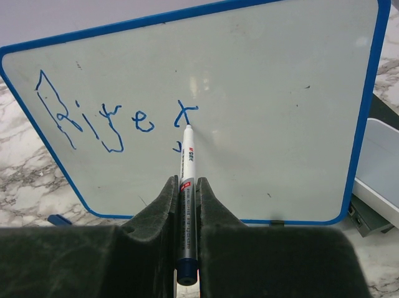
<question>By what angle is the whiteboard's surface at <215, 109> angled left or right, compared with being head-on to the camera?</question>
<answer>Left by 9 deg</answer>
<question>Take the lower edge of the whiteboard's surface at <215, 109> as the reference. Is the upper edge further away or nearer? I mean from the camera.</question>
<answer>Nearer</answer>
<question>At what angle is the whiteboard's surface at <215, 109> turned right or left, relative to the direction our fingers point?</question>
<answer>Left by 12 deg</answer>
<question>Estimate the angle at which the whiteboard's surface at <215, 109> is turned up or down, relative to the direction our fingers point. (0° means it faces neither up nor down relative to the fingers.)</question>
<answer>Up by 14 deg</answer>
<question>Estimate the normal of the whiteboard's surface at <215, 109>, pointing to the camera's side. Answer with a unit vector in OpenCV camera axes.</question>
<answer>x=-0.20, y=0.57, z=-0.80</answer>
